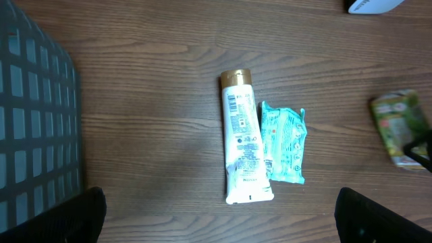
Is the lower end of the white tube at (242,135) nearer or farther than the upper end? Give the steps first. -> Ends: lower (250,202); upper (235,69)
Axis, upper to lower (right, down, forward): [0.12, 0.99, 0.07]
Result: farther
